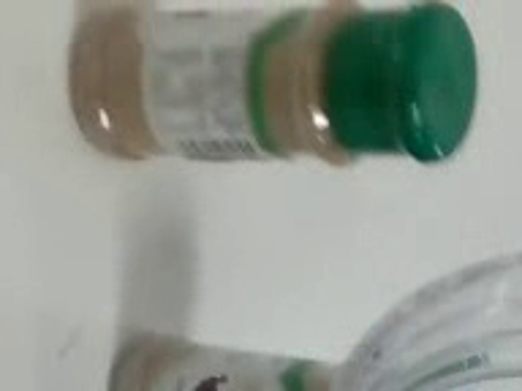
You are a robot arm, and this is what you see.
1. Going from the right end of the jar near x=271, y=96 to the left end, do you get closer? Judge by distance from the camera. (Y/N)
N
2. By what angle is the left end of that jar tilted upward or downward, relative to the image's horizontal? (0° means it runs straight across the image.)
1 degree down
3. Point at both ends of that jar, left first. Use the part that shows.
x=70, y=99 and x=474, y=93
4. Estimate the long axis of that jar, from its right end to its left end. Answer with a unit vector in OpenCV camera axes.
(-0.84, -0.02, 0.54)
